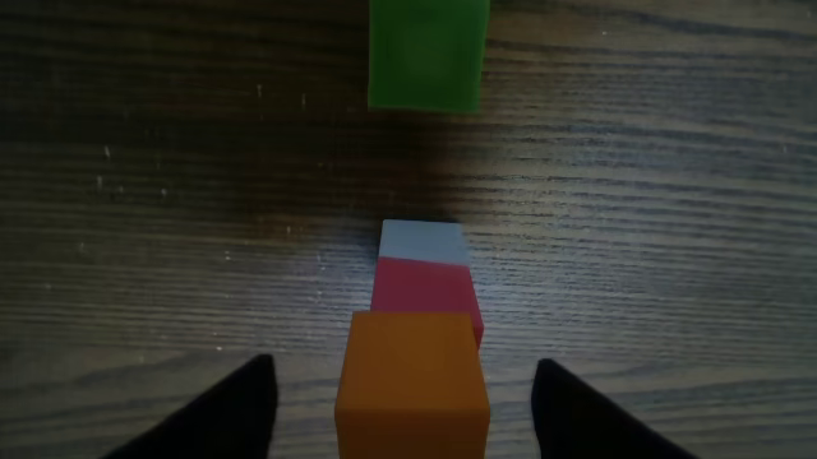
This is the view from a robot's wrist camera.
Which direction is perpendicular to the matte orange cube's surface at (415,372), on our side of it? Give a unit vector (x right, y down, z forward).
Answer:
(0.01, -0.88, -0.48)
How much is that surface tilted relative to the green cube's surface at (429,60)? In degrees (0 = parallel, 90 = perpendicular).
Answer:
90 degrees.
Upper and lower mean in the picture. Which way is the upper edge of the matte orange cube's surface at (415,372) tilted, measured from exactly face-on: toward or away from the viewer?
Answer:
Away.
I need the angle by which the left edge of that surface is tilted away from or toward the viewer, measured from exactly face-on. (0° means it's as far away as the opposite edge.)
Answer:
Toward by 2 degrees.
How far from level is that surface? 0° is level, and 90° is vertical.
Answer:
86 degrees.
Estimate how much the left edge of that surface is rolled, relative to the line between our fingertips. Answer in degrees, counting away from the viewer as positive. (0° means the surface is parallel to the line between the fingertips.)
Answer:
-1
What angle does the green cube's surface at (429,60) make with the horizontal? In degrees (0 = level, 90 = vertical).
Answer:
5 degrees.
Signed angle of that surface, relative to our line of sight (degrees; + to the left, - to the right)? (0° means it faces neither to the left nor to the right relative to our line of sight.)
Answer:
-4
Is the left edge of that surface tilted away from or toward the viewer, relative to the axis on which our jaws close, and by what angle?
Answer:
Toward by 4 degrees.
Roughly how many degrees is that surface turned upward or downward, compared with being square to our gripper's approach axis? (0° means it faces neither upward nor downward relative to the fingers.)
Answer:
Down by 3 degrees.
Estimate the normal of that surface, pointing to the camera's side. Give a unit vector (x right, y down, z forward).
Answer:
(0.03, 0.49, -0.87)
